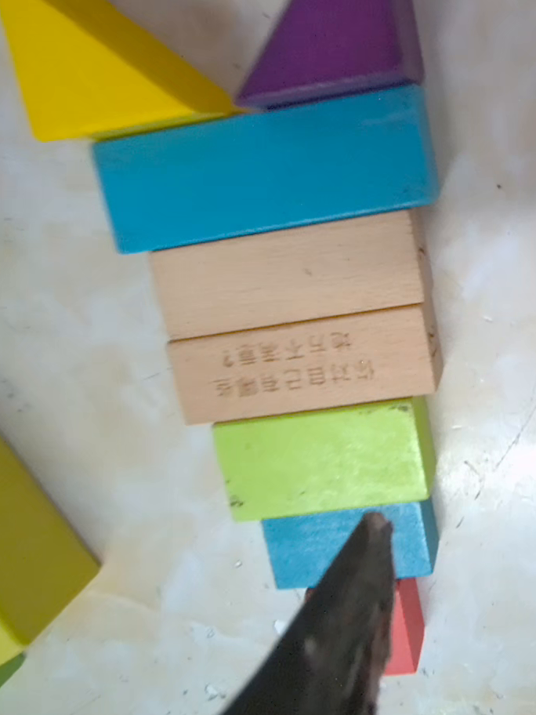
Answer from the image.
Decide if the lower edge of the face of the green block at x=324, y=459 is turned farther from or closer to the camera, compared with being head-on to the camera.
farther from the camera
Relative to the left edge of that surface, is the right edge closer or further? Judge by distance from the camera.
closer
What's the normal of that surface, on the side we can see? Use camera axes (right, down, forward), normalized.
[-0.44, 0.35, -0.82]
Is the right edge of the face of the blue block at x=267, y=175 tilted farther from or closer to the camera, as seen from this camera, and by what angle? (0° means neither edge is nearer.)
27 deg closer to the camera
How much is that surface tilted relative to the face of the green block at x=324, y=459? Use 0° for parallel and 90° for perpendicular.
1 deg
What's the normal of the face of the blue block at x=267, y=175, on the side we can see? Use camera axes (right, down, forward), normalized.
[-0.43, 0.36, -0.83]
